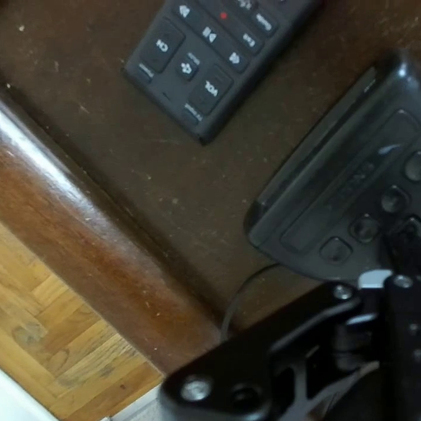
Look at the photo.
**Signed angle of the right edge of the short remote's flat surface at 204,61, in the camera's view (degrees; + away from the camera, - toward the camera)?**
-21

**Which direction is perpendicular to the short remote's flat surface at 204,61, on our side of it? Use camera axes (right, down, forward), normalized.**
[-0.35, 0.39, -0.85]

